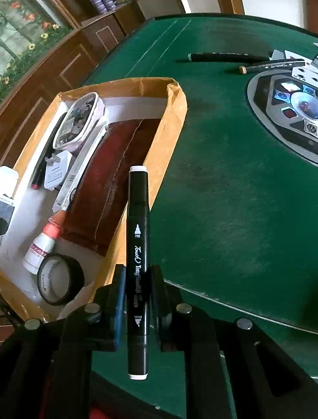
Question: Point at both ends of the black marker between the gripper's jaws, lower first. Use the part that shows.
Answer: [138, 379] and [138, 166]

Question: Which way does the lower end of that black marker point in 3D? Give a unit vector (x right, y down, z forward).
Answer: (0.03, 0.96, -0.28)

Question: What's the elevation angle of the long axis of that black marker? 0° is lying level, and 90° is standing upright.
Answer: 4°

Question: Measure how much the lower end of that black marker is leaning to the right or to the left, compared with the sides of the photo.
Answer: 0°

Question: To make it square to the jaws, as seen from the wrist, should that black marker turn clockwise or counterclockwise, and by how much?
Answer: 0°

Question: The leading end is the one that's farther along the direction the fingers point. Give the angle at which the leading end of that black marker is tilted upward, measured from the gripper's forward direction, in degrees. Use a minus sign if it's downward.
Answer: 61

